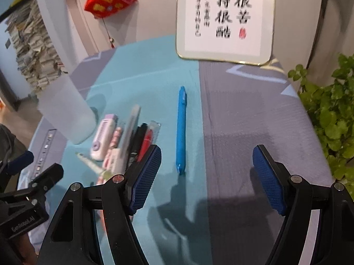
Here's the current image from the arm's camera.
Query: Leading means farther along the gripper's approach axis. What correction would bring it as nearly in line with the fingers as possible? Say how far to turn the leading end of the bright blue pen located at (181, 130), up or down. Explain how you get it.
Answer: Ends: upper (183, 86); lower (180, 175)
Axis, lower to upper (right, down, forward): x=0.05, y=-0.84, z=0.54
Fingers: x=0.17, y=-0.42, z=0.89
Result: turn it down by 33°
